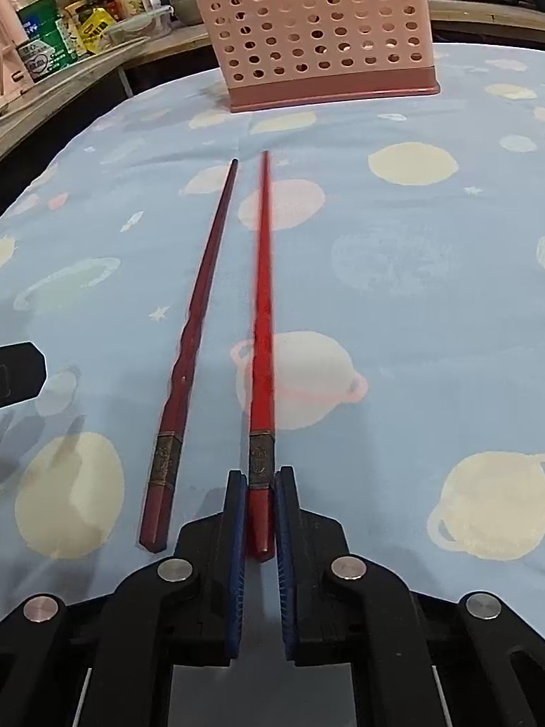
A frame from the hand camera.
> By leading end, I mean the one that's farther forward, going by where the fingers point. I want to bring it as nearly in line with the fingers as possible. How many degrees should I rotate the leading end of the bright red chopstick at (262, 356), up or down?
Turn it 39 degrees down.
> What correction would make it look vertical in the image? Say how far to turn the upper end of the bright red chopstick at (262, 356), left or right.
Turn it 1 degree left.
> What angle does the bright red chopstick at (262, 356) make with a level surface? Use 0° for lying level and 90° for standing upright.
1 degree.
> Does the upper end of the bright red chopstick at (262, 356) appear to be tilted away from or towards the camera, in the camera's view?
Away from the camera.
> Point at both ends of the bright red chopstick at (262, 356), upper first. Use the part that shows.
(266, 151) and (259, 562)
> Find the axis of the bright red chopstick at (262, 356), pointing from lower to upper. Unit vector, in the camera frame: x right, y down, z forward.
x=0.00, y=-0.78, z=0.62
